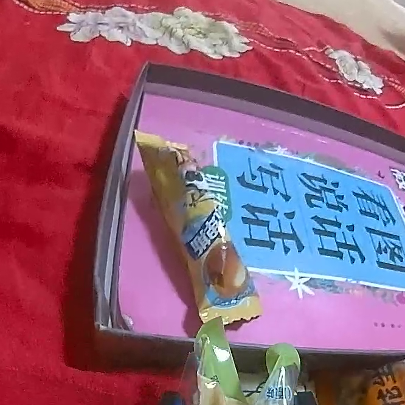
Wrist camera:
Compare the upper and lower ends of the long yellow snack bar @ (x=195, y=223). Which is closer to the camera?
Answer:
Lower.
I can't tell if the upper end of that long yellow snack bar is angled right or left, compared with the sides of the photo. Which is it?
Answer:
Left.
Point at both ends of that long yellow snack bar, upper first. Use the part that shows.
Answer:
(x=153, y=123) and (x=238, y=324)
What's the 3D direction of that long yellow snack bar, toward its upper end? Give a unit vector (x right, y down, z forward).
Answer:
(-0.37, -0.85, 0.39)
